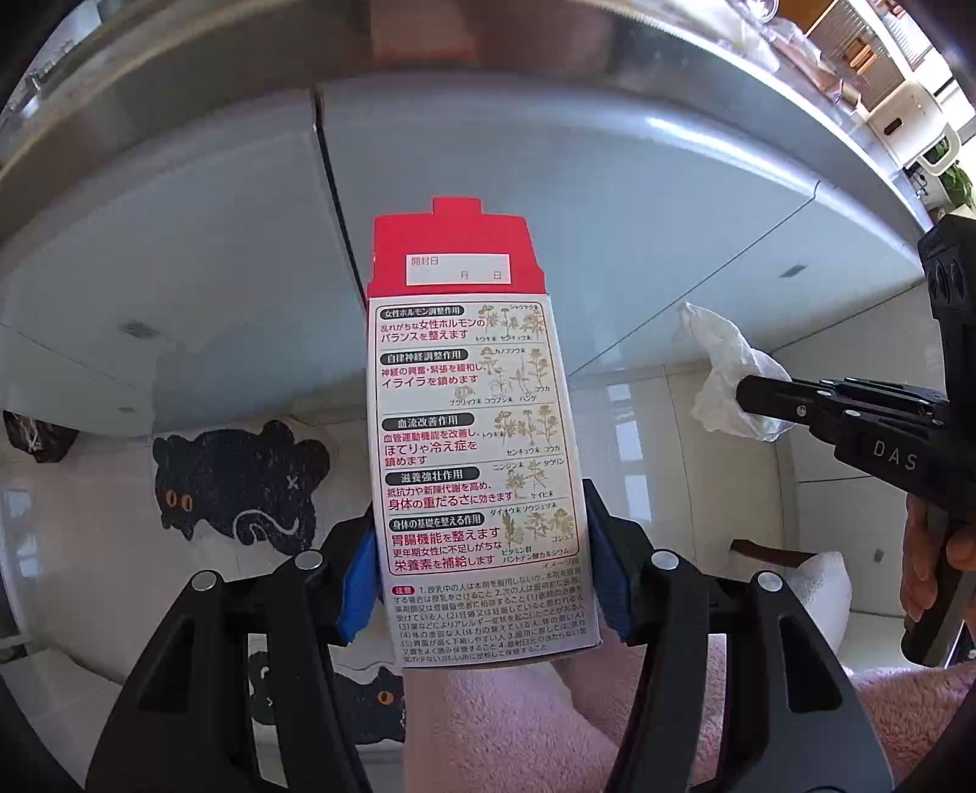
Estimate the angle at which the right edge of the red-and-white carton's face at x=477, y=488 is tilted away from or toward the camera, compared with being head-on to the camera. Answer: 6° away.
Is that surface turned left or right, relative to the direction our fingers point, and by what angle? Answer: 9° right.
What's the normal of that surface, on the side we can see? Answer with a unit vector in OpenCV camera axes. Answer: x=0.14, y=-0.27, z=-0.95
